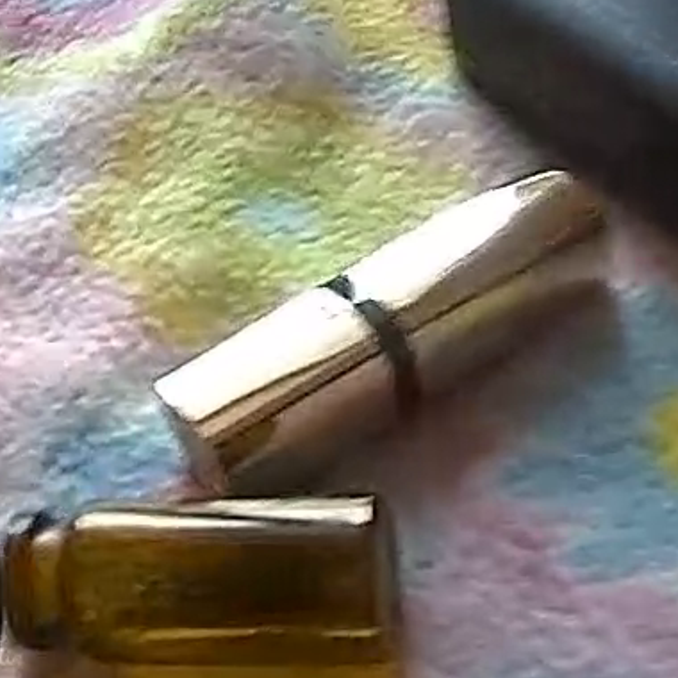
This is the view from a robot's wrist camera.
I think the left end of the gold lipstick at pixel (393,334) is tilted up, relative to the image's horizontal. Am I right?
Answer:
No.
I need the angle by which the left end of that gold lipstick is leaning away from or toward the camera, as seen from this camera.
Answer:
Toward by 22°.
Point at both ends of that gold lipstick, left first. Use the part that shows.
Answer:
(186,464) and (599,202)
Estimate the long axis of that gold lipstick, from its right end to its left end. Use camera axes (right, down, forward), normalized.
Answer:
x=-0.80, y=0.50, z=-0.34
